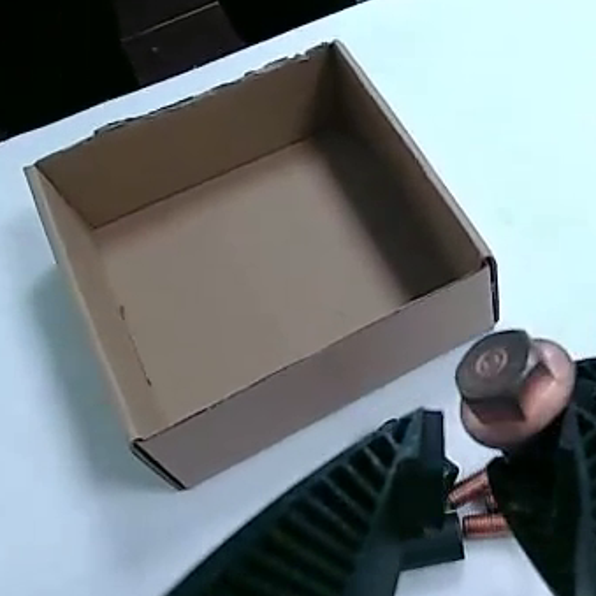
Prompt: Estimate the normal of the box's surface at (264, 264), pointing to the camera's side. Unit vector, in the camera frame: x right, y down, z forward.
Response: (-0.24, -0.51, -0.82)

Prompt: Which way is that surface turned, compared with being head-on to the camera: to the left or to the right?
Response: left

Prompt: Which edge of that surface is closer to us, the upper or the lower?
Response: lower

